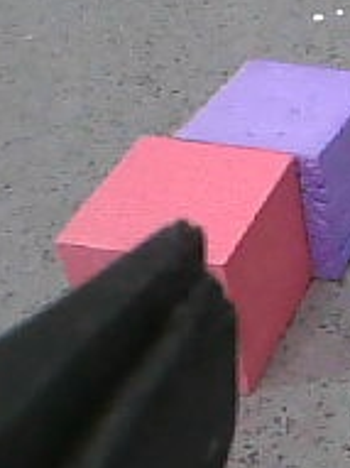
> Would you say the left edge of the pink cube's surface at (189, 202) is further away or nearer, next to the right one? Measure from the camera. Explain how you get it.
Normal (right, down, forward): (-0.19, -0.76, -0.63)
Result: further away
